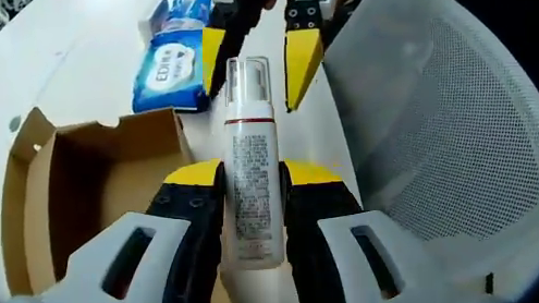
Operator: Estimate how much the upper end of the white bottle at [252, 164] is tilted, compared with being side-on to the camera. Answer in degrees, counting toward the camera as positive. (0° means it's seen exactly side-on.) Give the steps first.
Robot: Ends: upper [248, 57]; lower [256, 269]
Axis, lower to upper (right, down, forward): (-0.06, -0.98, 0.20)
Result: -11
